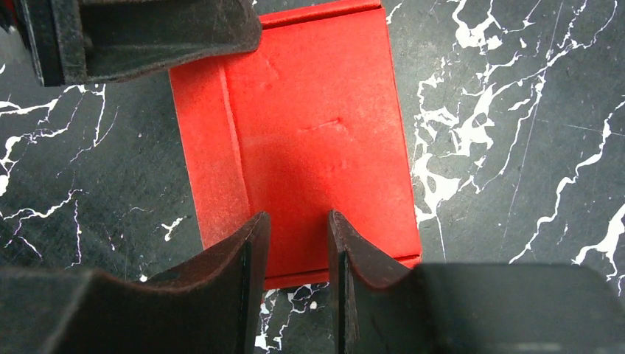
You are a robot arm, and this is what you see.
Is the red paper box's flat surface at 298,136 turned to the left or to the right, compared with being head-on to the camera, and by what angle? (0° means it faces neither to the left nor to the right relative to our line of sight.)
4 degrees left
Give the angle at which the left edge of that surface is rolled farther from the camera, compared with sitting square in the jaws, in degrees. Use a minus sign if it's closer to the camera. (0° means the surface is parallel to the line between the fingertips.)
2
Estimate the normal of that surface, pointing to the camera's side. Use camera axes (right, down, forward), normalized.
(-0.03, 0.06, -1.00)
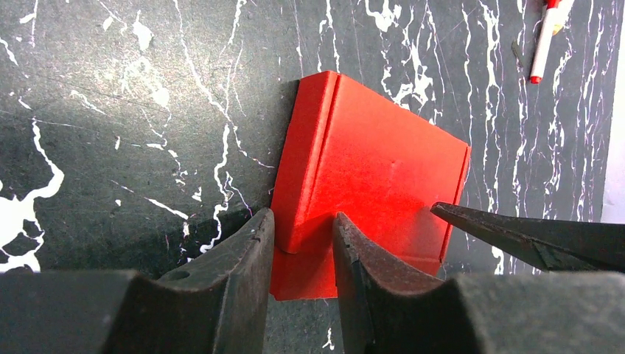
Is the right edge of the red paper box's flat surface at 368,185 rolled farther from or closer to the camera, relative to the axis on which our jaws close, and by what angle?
34 degrees farther
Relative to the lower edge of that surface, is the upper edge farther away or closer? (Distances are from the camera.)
closer
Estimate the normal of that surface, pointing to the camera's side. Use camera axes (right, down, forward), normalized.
(0.58, 0.16, -0.80)
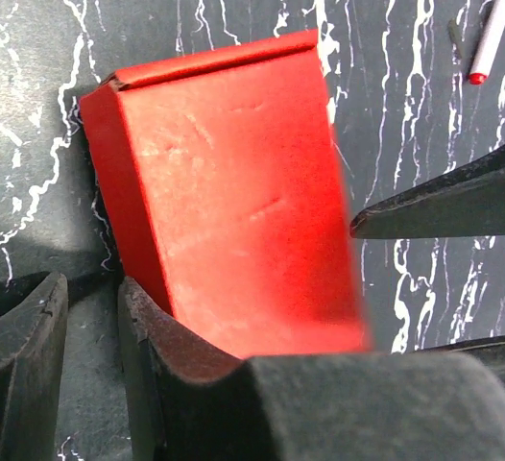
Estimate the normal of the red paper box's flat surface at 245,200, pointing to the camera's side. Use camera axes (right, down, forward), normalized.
(0.63, 0.05, -0.77)
